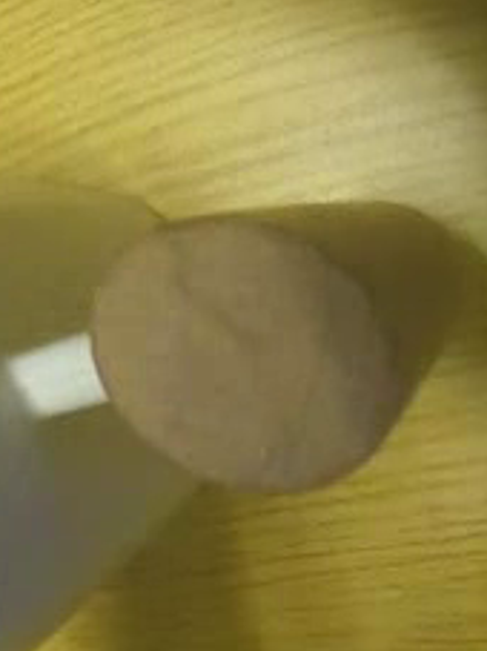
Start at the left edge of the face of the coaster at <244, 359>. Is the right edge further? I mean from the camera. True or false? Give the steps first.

Normal (right, down, forward): [-0.38, 0.03, -0.92]
Result: false

